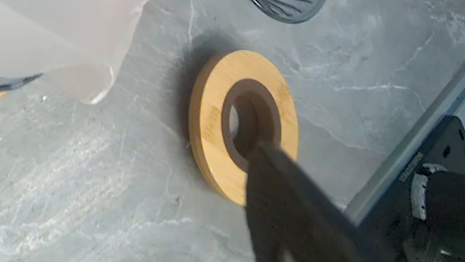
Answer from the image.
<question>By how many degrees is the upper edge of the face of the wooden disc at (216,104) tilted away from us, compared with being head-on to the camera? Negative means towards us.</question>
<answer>-3</answer>
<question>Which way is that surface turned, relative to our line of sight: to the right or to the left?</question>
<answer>right</answer>
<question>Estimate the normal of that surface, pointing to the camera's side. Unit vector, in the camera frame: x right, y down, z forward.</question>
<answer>[0.70, 0.07, -0.71]</answer>
